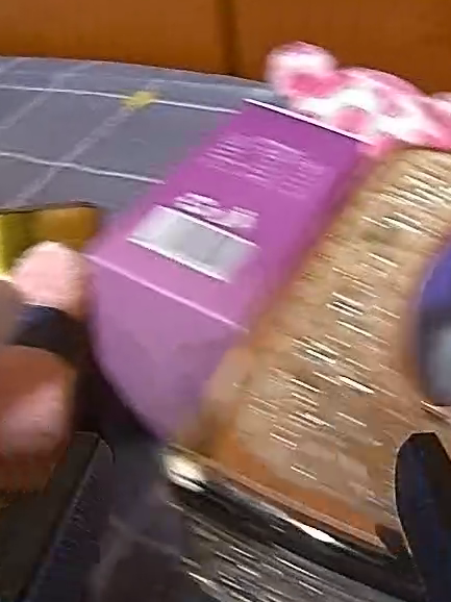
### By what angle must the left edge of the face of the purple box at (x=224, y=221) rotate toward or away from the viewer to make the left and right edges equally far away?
turn it away from the viewer by 4 degrees

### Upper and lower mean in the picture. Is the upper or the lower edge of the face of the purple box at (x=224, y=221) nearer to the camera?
lower

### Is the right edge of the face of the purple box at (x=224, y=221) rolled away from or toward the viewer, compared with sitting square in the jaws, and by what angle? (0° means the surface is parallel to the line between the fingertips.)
away by 5 degrees

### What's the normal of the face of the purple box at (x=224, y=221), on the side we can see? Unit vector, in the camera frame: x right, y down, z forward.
(0.05, -0.64, -0.77)

